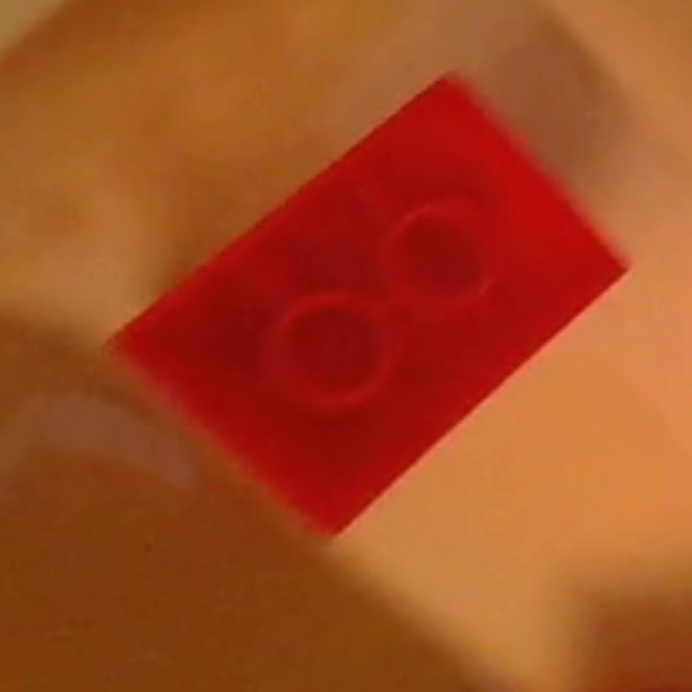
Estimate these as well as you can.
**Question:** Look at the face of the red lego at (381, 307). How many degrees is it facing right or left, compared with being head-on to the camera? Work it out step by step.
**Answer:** Normal (right, down, forward): x=0.08, y=0.09, z=-0.99
Result: Right by 6 degrees

